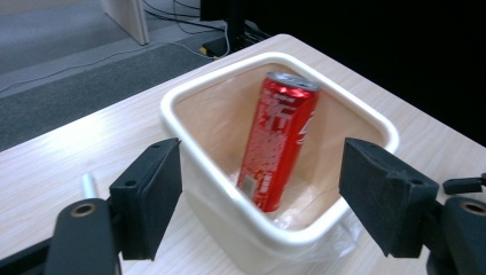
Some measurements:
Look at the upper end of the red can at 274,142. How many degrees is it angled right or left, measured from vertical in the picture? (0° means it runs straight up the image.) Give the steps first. Ends: upper 294,75; lower 254,208
Result: right by 17°
